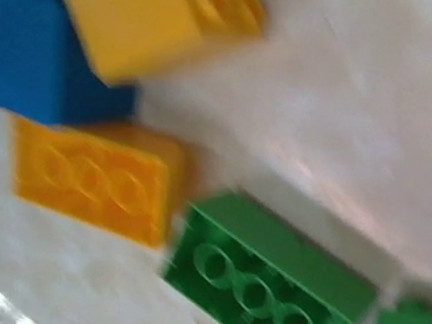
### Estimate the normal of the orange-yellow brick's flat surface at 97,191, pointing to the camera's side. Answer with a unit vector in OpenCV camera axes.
(-0.61, 0.14, -0.78)

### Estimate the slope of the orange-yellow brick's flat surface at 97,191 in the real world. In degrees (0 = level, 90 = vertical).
3°

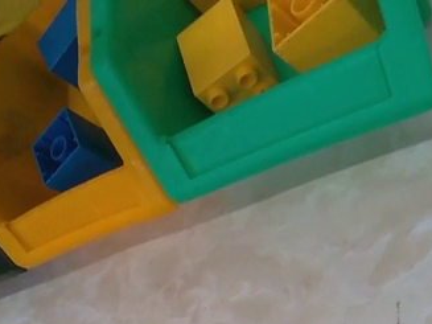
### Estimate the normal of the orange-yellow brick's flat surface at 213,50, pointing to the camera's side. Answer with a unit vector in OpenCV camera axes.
(-0.56, -0.38, -0.74)

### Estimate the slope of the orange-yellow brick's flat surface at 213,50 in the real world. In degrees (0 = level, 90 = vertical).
2°

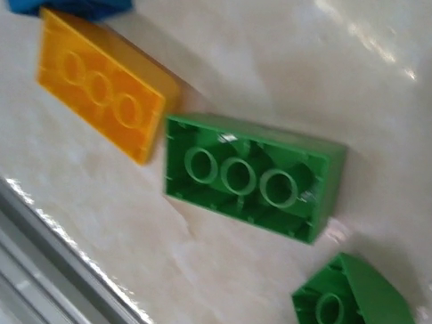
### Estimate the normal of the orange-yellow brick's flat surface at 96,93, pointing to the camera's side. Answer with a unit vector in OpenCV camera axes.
(-0.57, 0.14, -0.81)

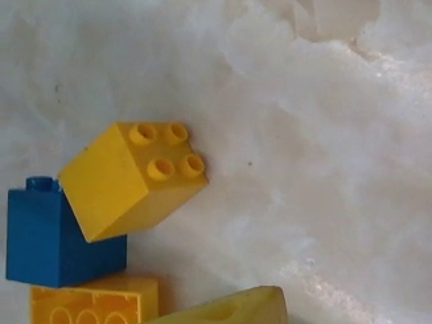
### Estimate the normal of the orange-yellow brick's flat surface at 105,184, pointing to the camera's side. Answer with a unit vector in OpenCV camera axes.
(-0.65, 0.06, -0.76)

